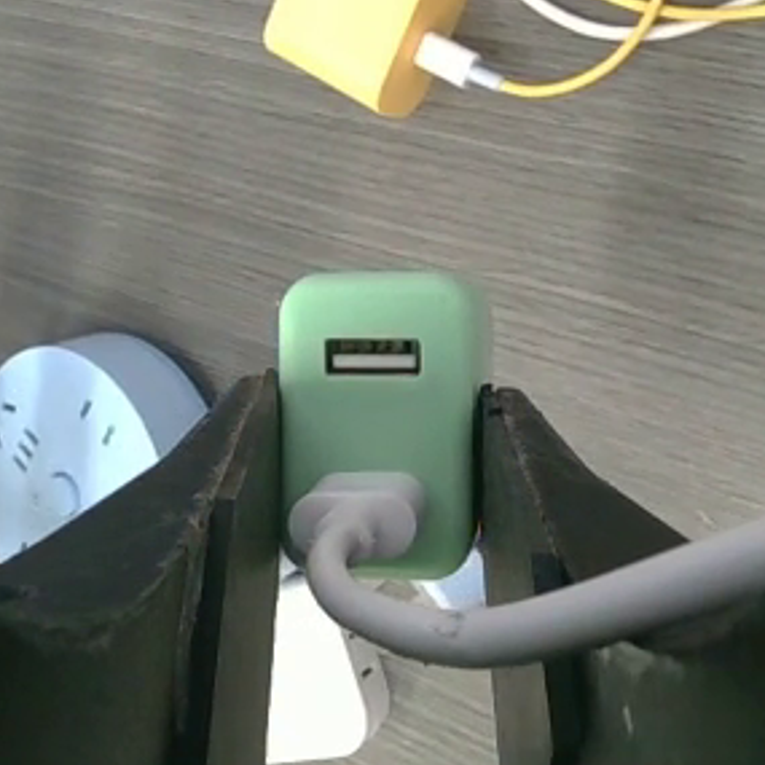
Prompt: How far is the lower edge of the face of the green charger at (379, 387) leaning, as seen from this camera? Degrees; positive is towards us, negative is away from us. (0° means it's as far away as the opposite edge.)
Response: -2

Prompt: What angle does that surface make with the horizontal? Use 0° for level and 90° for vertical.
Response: 24 degrees.

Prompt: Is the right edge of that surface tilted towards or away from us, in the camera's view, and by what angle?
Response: 7 degrees towards.

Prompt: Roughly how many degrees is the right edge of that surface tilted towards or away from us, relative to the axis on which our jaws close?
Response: 6 degrees towards.

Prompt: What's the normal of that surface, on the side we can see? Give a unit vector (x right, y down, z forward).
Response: (-0.12, 0.04, -0.99)

